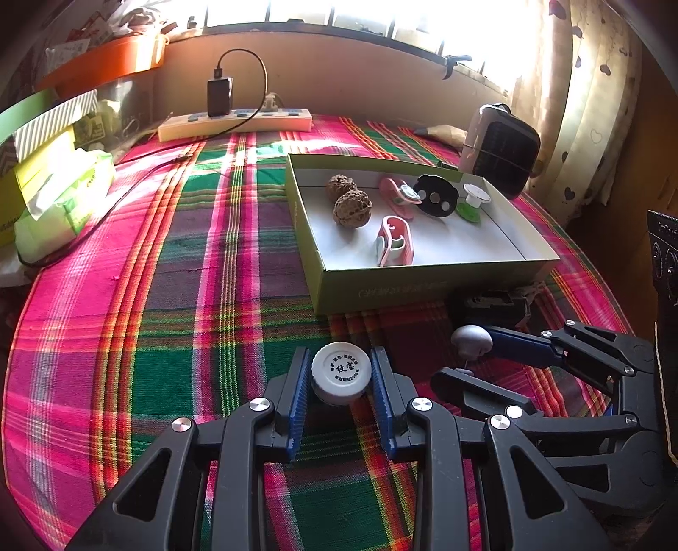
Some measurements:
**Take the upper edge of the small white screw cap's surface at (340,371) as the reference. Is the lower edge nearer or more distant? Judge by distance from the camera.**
nearer

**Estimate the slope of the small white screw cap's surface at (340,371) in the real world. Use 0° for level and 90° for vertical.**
5 degrees

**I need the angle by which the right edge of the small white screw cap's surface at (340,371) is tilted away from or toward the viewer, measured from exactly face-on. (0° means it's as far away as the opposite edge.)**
away from the viewer by 6 degrees

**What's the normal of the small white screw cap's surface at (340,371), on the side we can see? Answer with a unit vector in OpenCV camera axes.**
(0.10, -0.63, -0.77)

